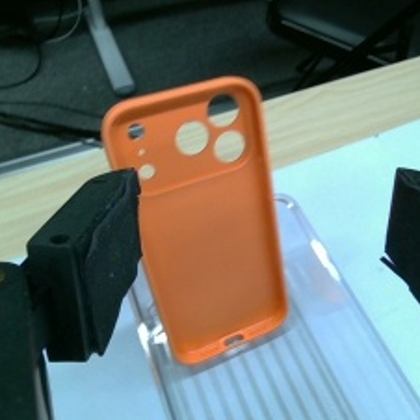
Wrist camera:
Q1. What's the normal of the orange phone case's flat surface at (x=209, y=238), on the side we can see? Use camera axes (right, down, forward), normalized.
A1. [0.26, 0.36, -0.89]

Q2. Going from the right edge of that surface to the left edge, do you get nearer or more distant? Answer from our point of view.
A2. Nearer

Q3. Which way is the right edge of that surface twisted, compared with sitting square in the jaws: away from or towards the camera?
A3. Away

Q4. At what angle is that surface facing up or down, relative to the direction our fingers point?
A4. 3° down

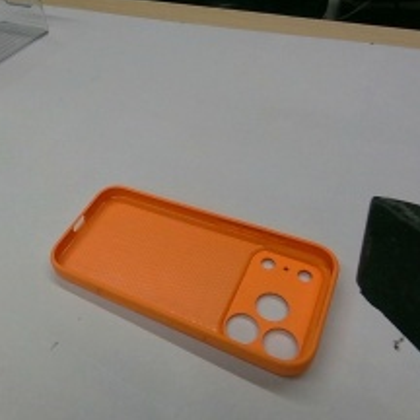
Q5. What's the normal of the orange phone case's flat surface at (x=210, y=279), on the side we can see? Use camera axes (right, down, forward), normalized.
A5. [0.00, -0.67, -0.74]

